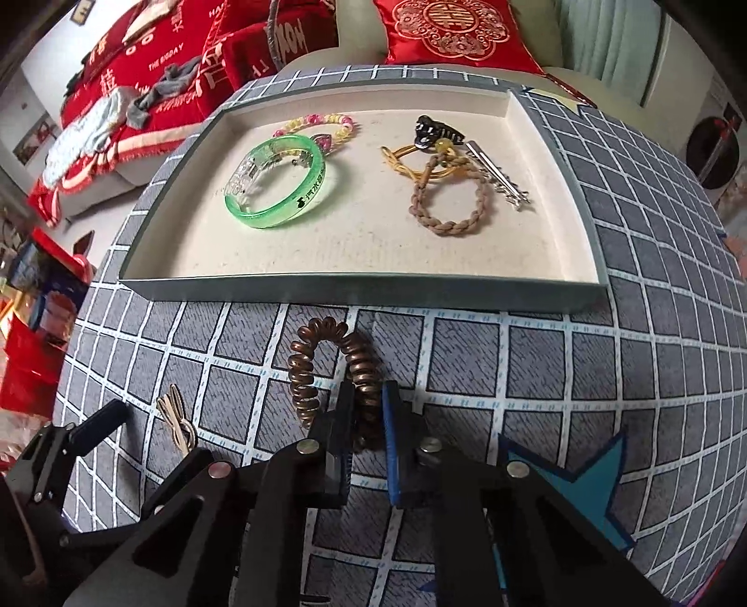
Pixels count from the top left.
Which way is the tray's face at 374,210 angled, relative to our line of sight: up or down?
Up
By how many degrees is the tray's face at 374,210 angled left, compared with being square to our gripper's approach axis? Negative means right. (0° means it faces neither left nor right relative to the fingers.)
9
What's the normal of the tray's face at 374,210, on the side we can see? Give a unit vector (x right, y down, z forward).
[-0.10, -0.41, -0.91]
